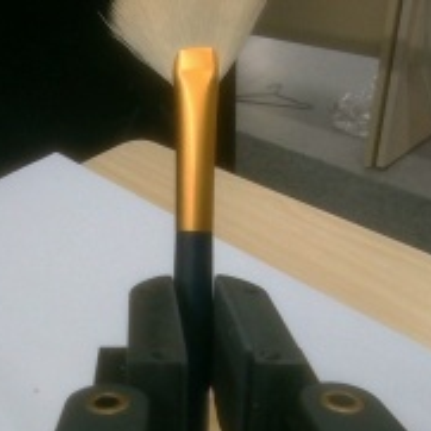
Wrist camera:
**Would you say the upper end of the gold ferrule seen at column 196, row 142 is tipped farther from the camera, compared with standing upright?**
yes

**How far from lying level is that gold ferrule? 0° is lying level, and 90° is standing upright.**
54°

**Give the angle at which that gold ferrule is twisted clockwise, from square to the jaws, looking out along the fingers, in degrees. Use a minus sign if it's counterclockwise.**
1

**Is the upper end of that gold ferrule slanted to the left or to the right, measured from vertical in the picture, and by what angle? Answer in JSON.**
{"direction": "right", "degrees": 2}

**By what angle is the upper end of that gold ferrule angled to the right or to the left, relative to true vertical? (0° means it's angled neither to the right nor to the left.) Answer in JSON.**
{"direction": "right", "degrees": 7}

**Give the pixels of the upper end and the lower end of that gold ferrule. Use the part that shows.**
column 199, row 48 and column 194, row 229

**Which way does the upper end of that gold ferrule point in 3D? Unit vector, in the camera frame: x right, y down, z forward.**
x=0.03, y=-1.00, z=0.02

